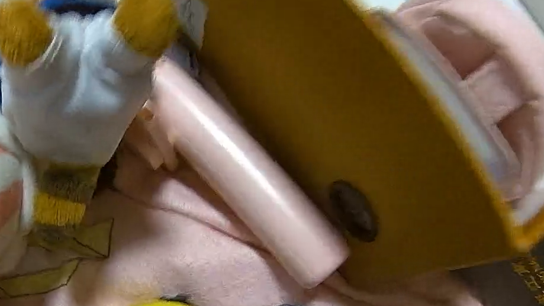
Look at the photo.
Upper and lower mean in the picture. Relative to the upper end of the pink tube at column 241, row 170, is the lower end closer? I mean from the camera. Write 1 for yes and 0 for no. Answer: 1
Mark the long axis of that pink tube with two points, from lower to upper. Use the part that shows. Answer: column 328, row 276 and column 149, row 70
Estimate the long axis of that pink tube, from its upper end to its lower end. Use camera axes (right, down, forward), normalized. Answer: [0.65, 0.74, -0.16]
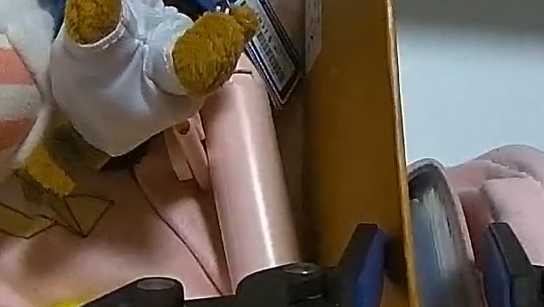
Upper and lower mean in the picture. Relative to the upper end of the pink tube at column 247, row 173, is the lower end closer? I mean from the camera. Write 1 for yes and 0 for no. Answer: 1
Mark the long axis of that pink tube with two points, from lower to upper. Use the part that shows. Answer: column 265, row 284 and column 233, row 60
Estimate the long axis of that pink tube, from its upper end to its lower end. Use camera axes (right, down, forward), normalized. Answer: [0.14, 0.94, -0.30]
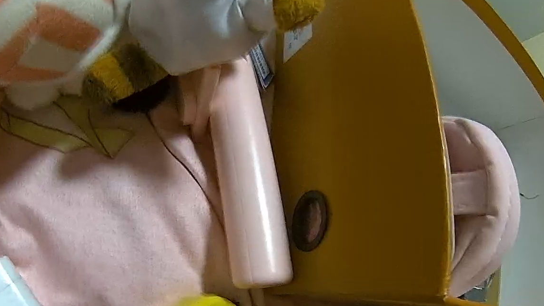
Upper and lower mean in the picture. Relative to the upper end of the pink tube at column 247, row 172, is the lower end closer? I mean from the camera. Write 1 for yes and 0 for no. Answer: 1
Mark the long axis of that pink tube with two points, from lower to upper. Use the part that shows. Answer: column 261, row 287 and column 229, row 60
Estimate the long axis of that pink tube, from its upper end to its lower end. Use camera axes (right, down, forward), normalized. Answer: [0.14, 0.93, -0.35]
